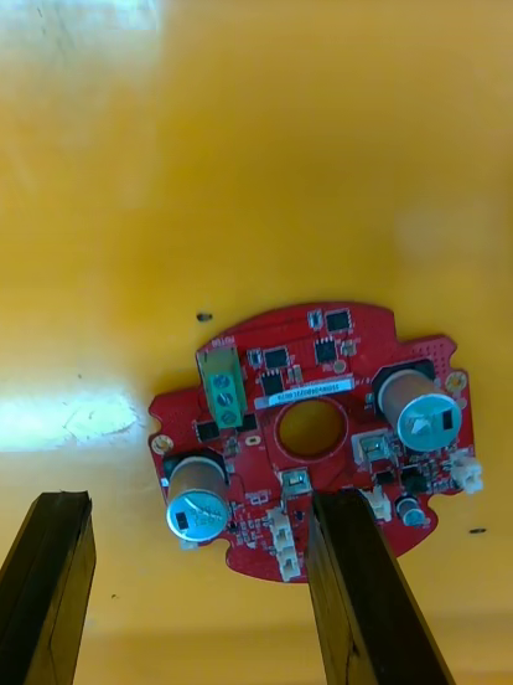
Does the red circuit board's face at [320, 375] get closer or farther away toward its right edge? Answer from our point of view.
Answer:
Farther away.
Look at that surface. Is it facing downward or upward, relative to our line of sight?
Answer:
Downward.
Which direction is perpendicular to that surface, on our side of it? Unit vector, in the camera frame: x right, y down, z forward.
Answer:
[0.13, 0.43, -0.90]
